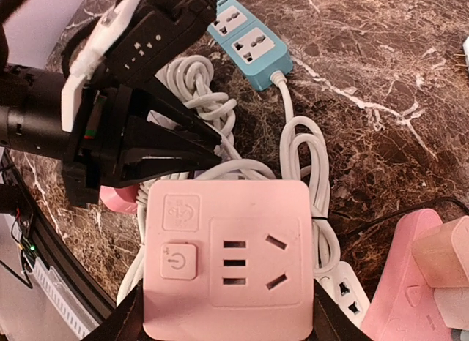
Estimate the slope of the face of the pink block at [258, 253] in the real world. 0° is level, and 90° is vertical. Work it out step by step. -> Normal (right, down, forward): (0.01, -0.28, -0.96)
Up: (-0.34, -0.16, -0.93)
Result: 21 degrees
